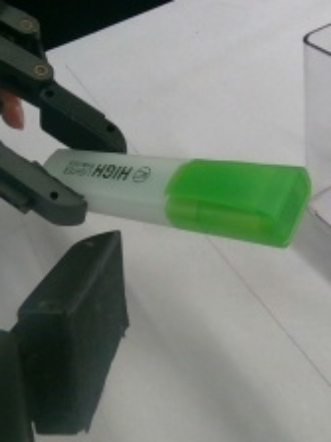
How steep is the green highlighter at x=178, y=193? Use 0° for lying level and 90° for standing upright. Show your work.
Ends: right x=307, y=210; left x=43, y=175
Axis, left to right (right, down, forward): (0.77, 0.14, -0.62)
Up: (-0.24, -0.67, -0.70)
Result: 9°
